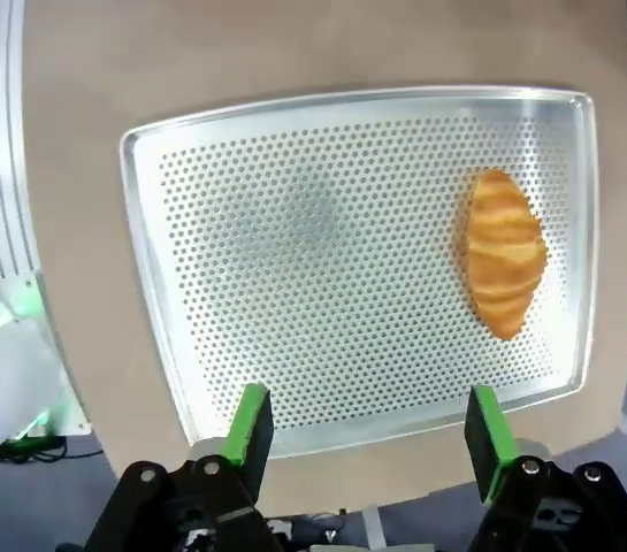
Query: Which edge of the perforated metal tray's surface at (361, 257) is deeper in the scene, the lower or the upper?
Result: lower
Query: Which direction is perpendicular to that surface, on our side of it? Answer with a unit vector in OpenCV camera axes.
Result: (0.03, 0.25, -0.97)
